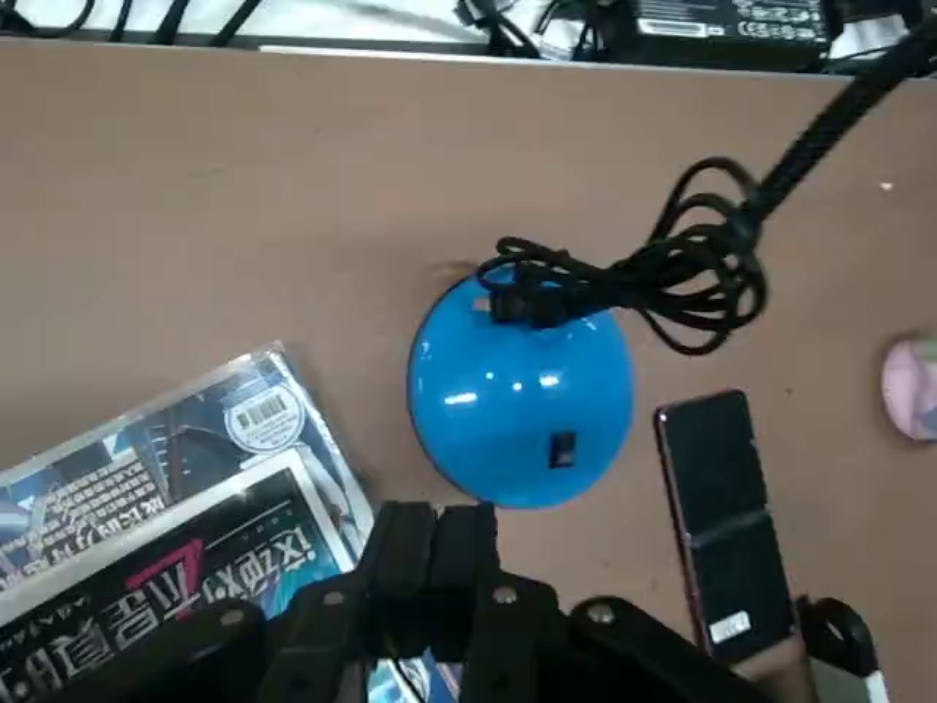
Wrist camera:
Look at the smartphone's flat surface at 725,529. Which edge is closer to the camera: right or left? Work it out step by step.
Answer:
Normal (right, down, forward): [0.34, -0.12, -0.93]
Result: Left
